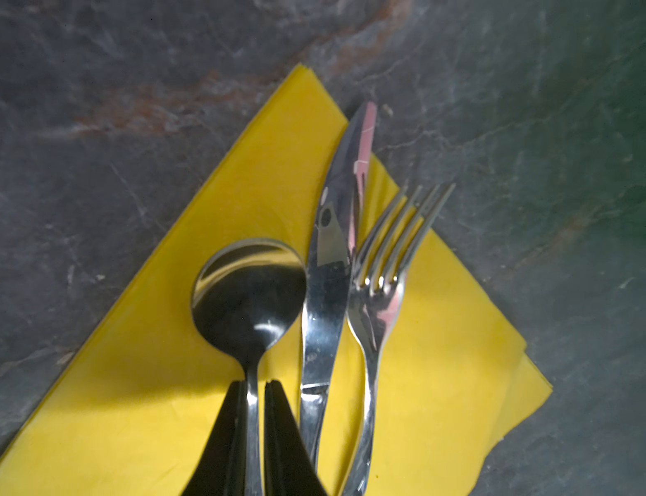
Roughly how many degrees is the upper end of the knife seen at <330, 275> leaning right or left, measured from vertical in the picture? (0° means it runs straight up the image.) Right by 9 deg
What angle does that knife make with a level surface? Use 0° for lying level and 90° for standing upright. 0 deg
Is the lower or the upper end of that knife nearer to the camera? Upper
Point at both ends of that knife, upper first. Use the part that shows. <358, 101> and <300, 462>
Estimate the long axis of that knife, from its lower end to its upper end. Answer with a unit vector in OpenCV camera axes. (0.15, -0.94, -0.31)
